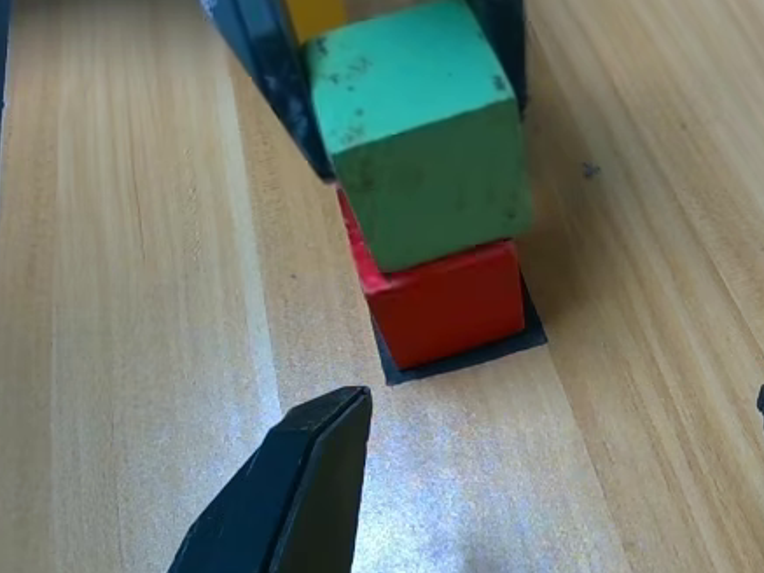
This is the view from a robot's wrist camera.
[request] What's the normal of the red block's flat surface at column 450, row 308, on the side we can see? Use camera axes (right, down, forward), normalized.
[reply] (0.21, 0.72, -0.66)
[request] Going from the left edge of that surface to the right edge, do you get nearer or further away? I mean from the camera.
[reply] Further away
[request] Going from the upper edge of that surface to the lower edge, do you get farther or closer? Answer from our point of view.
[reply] Farther
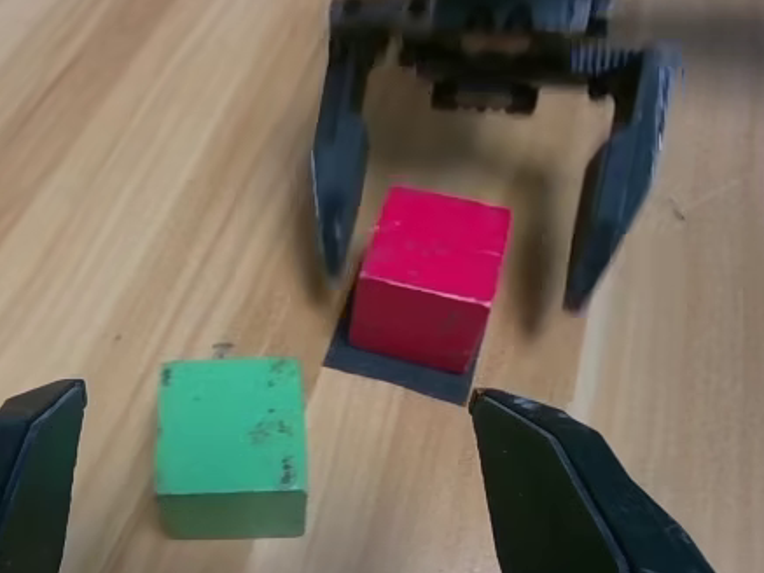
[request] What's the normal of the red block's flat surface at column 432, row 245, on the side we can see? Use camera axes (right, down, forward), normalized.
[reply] (0.07, -0.58, -0.81)
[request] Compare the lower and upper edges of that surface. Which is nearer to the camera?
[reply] The lower edge
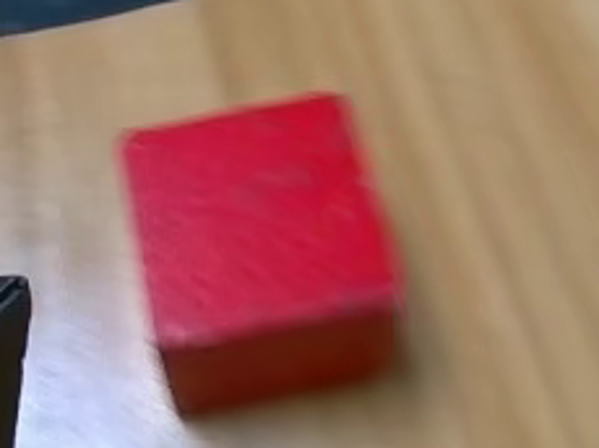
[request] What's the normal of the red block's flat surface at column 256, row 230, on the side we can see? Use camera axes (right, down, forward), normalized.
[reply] (0.04, -0.43, -0.90)
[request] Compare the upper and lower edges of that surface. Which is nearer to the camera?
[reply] The lower edge
